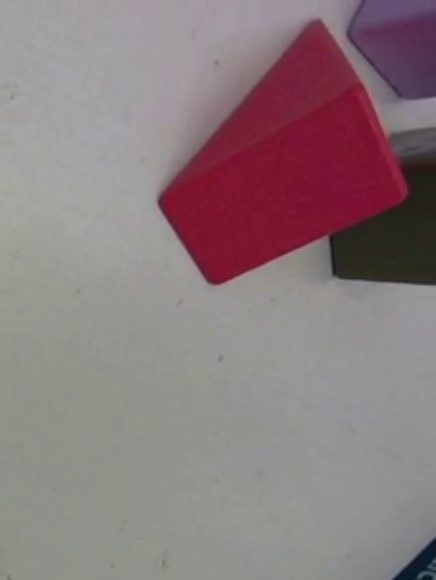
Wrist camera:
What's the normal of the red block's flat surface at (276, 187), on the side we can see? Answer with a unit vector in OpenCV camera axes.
[0.12, 0.55, -0.83]
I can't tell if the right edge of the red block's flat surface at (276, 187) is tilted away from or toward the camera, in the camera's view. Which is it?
away from the camera
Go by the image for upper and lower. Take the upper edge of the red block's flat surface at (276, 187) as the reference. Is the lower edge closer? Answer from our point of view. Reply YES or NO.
NO
